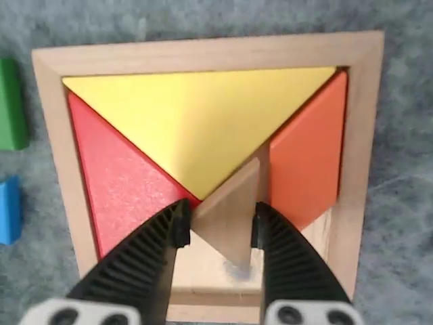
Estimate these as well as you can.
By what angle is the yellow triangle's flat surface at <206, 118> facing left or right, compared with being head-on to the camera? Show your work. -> Normal (right, down, forward): [-0.10, 0.38, -0.92]
Result: left by 8 deg
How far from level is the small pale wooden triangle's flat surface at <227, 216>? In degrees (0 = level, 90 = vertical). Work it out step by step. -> Normal (right, down, forward): [-0.04, 0.27, -0.96]
Up: [-0.10, 0.35, -0.93]
Result: 6 deg
